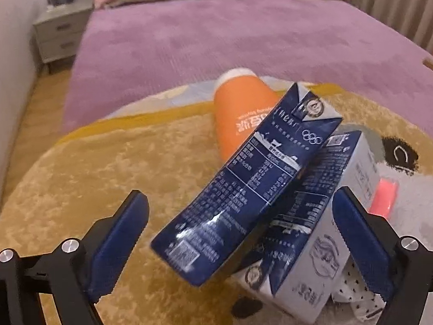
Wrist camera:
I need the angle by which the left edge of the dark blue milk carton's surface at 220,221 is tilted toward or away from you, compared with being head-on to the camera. away from me by 10 degrees
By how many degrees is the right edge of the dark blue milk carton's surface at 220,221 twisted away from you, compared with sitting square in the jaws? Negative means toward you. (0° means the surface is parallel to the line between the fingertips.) -6
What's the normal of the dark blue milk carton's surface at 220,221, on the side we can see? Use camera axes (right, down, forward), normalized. [-0.18, -0.25, -0.95]
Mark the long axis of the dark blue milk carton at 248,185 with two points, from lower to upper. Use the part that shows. 172,268 and 319,96
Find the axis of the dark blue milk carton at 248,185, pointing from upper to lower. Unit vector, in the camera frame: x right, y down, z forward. [-0.66, 0.75, -0.04]
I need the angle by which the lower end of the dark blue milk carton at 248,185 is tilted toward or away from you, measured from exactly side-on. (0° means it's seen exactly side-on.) toward me by 4 degrees
